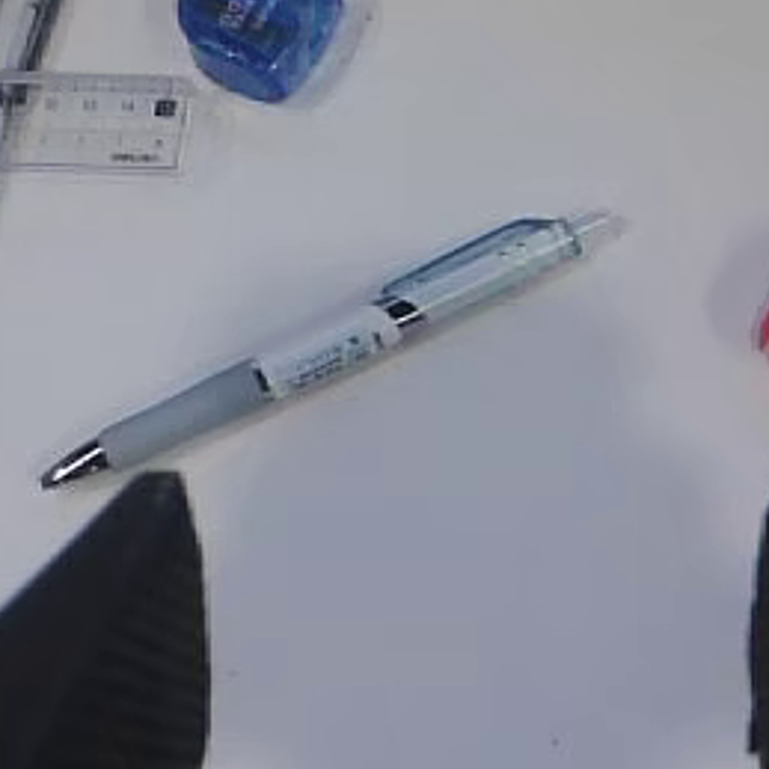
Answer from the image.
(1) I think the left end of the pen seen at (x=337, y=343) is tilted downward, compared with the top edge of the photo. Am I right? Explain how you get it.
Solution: Ends: left (x=44, y=489); right (x=610, y=207)
Result: yes
